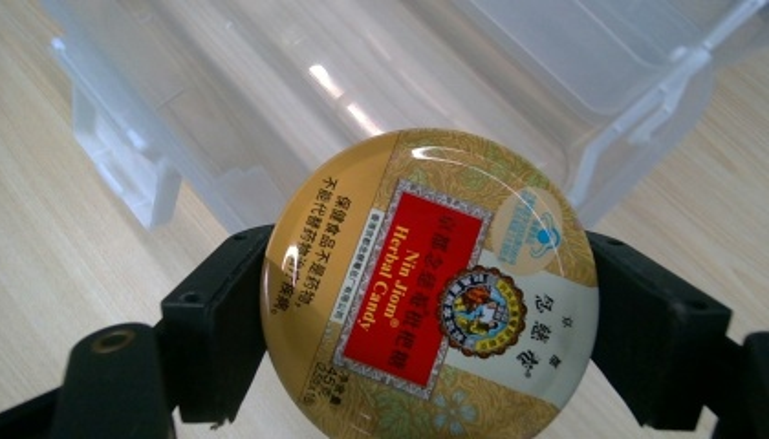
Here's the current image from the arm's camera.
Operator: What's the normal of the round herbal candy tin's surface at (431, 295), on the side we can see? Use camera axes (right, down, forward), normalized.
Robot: [0.00, -0.13, -0.99]
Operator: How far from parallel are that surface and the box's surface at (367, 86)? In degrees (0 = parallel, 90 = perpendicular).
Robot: 8°
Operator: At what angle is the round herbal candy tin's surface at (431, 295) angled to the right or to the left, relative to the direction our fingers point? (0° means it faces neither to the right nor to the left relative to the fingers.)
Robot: 1° left
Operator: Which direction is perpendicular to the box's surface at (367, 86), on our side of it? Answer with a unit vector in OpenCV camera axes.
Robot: [0.05, -0.25, -0.97]
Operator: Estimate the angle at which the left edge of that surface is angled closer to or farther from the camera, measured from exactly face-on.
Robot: 1° closer
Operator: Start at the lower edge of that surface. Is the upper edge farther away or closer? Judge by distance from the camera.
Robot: farther away
